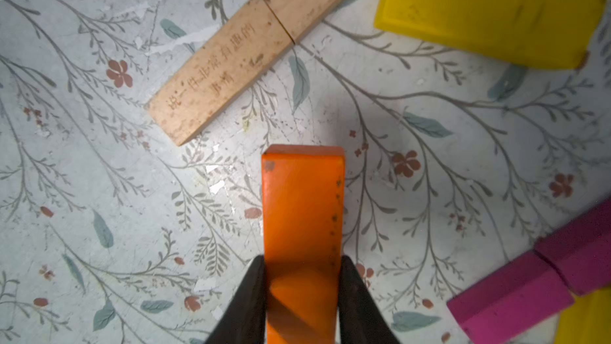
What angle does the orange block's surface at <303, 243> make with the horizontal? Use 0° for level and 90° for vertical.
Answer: 7 deg.
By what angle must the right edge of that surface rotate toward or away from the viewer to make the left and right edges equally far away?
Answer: 0 deg.
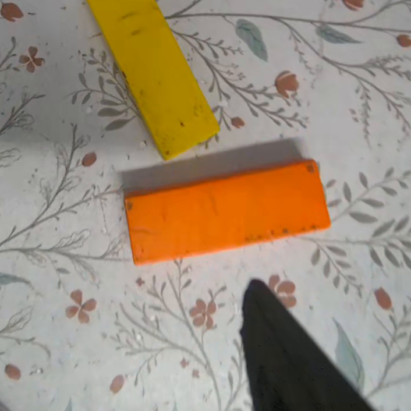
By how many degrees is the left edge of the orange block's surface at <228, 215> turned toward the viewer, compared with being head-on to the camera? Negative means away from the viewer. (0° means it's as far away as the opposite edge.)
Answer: 13
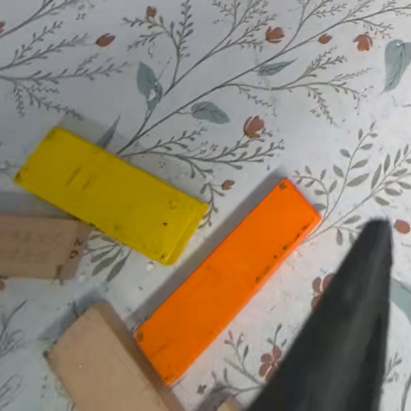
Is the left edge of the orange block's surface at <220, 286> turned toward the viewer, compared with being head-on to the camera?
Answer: No.
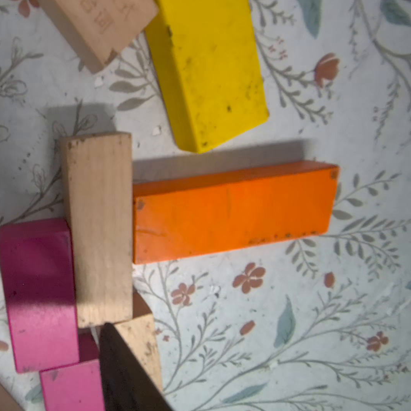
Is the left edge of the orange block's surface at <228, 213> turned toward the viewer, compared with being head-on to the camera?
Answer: Yes.
